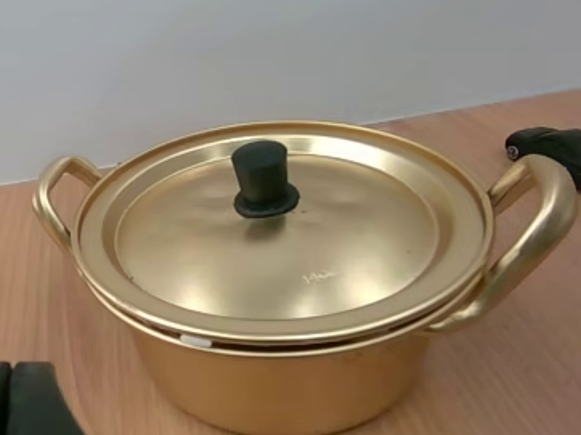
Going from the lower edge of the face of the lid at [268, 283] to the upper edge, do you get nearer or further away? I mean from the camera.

Further away.

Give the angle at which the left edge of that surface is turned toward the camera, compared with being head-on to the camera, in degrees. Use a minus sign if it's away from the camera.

-2

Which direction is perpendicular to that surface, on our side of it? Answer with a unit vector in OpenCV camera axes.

[-0.01, -0.85, -0.53]

